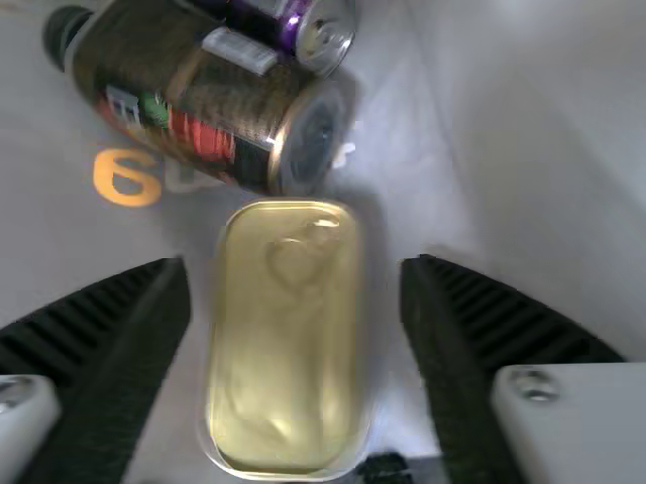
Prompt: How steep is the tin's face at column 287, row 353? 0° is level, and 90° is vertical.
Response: 1°

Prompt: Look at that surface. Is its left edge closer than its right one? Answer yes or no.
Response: no

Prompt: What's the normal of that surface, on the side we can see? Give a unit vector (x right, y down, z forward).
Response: x=-0.08, y=-0.33, z=-0.94

